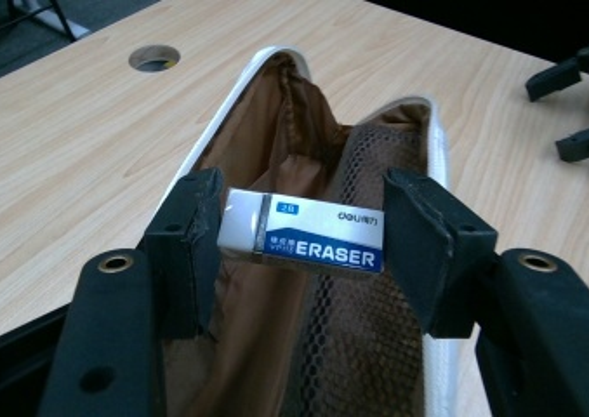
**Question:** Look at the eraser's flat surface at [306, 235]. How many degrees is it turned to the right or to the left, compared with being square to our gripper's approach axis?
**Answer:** right by 2 deg

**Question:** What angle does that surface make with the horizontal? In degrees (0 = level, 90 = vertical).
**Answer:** 13 deg

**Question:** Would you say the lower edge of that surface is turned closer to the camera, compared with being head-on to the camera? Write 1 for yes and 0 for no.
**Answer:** 1

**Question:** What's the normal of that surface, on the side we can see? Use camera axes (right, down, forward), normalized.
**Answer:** x=0.07, y=-0.41, z=-0.91

